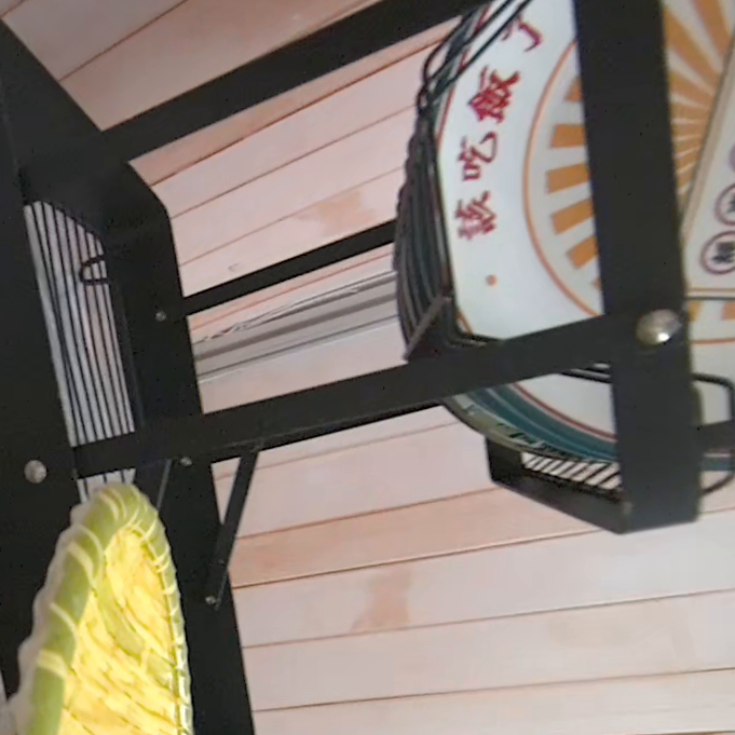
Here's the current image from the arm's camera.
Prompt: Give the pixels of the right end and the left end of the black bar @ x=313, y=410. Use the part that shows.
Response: x=637, y=330 and x=74, y=469

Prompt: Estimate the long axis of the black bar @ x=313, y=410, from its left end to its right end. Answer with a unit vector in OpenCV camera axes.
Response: [0.98, -0.19, 0.00]

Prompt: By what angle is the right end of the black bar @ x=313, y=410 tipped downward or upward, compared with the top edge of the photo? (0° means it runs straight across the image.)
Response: up by 14 deg

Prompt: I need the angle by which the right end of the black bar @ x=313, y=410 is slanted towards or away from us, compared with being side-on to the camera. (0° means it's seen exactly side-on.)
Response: towards by 4 deg

